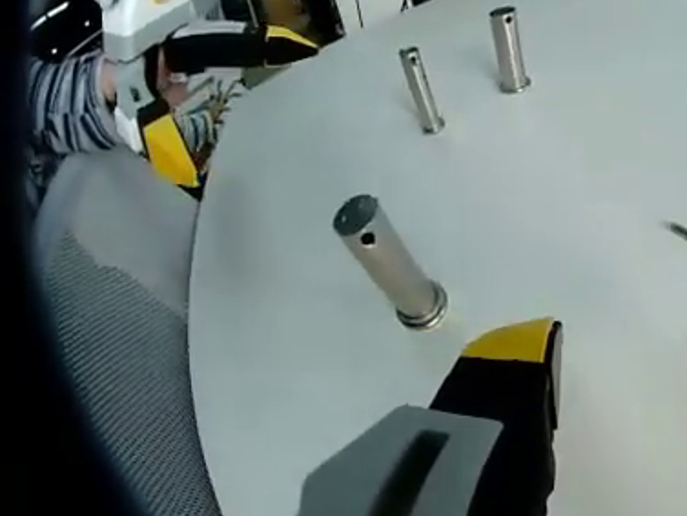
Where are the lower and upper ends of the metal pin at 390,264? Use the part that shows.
438,324 and 346,201
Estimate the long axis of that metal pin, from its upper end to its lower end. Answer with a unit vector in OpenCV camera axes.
[0.50, 0.58, 0.65]
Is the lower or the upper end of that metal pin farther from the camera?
Lower.
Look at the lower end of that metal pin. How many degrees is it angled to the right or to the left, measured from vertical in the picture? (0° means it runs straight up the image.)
Right by 37 deg.
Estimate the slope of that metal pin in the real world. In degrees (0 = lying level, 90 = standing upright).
90 deg.
